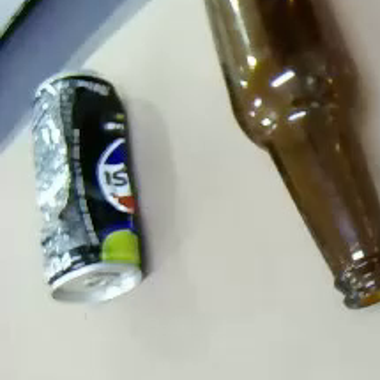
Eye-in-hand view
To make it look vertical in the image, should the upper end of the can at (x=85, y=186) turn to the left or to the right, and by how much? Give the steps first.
Ends: upper (x=80, y=71); lower (x=99, y=301)
Result: Turn it 5° right

